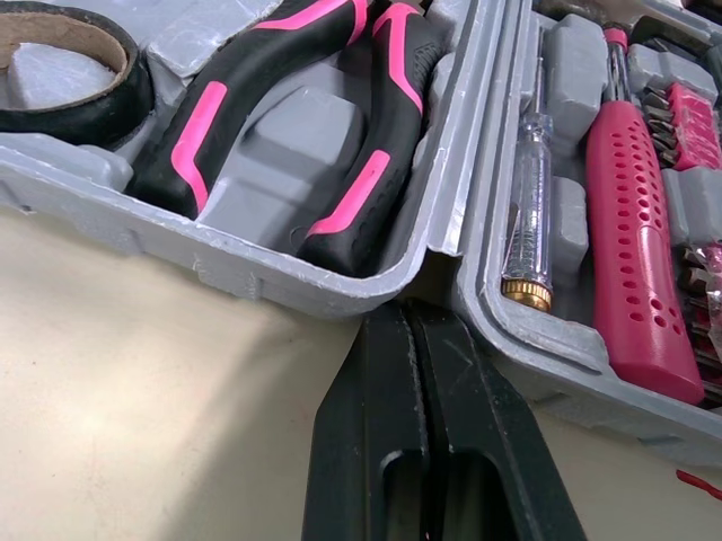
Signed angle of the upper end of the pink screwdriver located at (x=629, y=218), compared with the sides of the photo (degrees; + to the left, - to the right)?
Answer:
6
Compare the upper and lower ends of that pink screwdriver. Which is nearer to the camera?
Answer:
the lower end
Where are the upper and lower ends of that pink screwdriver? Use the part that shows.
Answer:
(x=608, y=29) and (x=648, y=401)
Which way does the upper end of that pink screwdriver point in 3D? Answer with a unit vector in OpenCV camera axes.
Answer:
[0.27, -0.78, 0.56]
